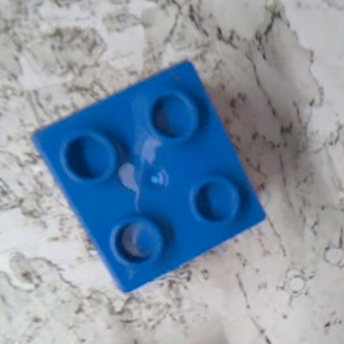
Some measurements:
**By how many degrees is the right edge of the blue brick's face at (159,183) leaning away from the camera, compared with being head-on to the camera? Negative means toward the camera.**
-4

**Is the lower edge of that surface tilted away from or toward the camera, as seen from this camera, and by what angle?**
3° away from the camera.

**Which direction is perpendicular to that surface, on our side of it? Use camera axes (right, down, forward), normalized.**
x=-0.04, y=0.04, z=-1.00

